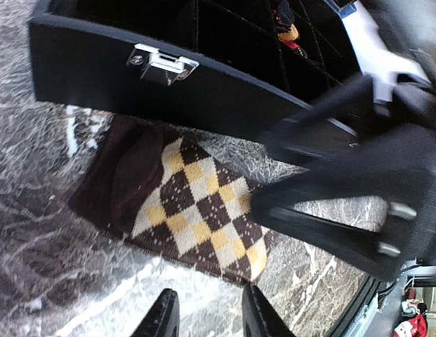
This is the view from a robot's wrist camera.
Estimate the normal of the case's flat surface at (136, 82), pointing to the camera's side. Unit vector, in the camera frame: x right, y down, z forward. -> x=0.02, y=0.98, z=-0.20
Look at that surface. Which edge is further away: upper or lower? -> lower
